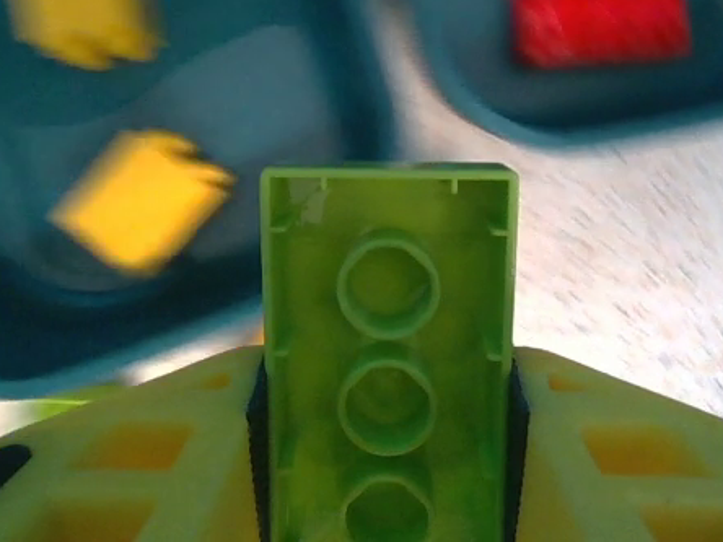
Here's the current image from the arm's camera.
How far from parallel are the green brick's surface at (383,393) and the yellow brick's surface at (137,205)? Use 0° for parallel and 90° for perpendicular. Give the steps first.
Normal (right, down, forward): [-0.08, 0.22, -0.97]
Other normal: [0.05, 0.12, -0.99]
Result: 10 degrees
